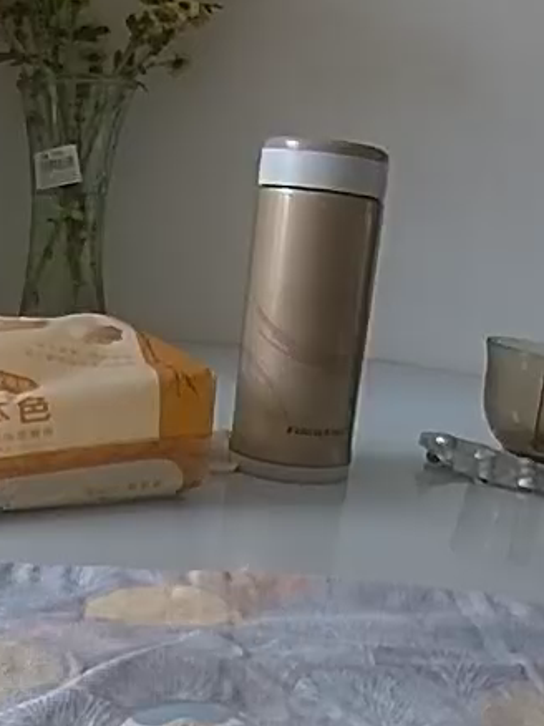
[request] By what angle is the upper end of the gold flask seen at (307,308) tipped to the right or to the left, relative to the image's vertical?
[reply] to the right by 7 degrees
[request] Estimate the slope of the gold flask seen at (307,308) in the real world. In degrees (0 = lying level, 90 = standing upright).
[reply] 89 degrees
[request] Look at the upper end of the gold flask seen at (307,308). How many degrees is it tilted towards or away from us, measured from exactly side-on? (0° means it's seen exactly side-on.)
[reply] towards us by 5 degrees
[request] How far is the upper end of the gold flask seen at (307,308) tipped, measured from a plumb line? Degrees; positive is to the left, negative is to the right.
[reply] 0
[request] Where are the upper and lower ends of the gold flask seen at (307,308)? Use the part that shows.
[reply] (327,137) and (286,482)
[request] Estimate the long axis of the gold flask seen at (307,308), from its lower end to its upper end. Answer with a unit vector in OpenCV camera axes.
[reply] (0.11, -0.99, -0.13)
